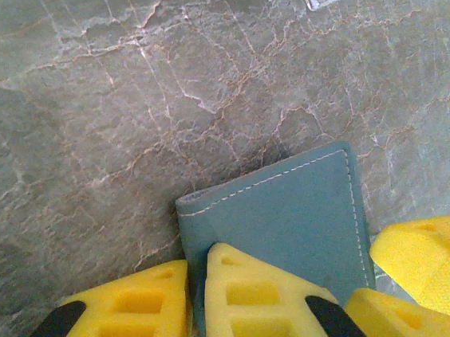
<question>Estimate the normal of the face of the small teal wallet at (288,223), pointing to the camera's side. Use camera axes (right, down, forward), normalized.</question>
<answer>x=0.52, y=0.13, z=-0.85</answer>
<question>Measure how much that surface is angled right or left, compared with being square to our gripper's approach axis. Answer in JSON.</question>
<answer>{"direction": "right", "degrees": 28}</answer>
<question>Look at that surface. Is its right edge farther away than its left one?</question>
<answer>yes</answer>
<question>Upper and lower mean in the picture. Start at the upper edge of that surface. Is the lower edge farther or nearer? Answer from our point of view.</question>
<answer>farther</answer>
